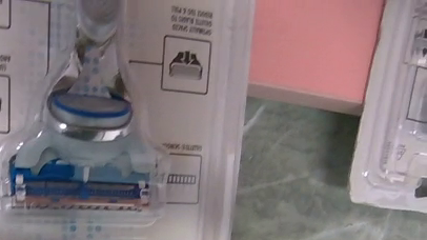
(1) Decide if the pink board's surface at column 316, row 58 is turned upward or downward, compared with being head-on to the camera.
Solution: up
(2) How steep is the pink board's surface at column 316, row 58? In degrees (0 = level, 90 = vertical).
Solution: 2 degrees
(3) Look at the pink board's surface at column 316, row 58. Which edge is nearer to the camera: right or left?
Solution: left
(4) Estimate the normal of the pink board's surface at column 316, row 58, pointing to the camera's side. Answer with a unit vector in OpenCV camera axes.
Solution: x=0.50, y=-0.10, z=-0.86
